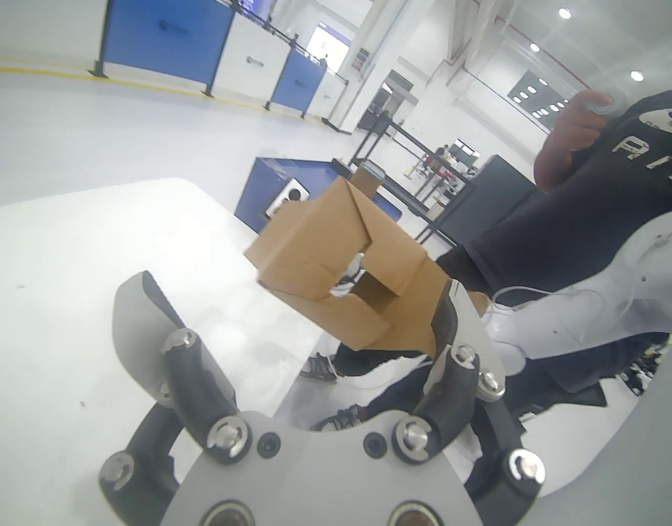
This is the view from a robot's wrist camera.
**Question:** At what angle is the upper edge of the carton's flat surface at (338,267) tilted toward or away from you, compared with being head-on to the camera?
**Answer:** toward by 6°

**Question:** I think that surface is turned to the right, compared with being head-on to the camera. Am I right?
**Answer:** yep

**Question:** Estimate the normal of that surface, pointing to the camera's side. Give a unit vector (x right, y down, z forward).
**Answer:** (0.32, 0.08, -0.94)

